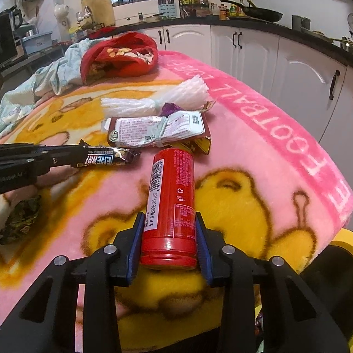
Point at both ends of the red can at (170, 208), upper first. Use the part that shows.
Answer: (172, 147) and (168, 269)
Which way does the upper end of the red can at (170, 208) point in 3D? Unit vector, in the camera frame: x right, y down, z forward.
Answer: x=0.01, y=-0.78, z=0.62
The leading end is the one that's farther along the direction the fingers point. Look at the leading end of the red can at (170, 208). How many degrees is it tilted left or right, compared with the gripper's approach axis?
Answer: 2° right
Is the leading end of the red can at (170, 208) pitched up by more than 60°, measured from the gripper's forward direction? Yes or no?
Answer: No
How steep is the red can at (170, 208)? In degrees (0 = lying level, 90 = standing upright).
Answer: 0°
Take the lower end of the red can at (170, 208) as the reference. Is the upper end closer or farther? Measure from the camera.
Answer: Farther
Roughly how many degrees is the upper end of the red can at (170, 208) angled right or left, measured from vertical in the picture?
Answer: 2° right
